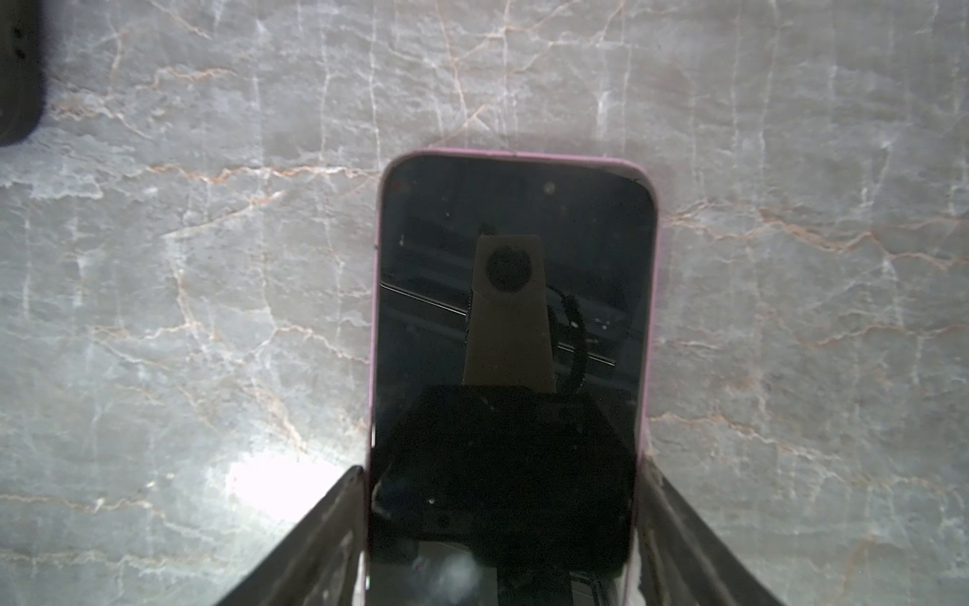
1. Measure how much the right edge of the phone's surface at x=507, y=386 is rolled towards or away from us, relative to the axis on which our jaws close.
1 degree towards
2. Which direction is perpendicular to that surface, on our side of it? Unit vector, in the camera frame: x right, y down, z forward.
[-0.04, 0.04, -1.00]
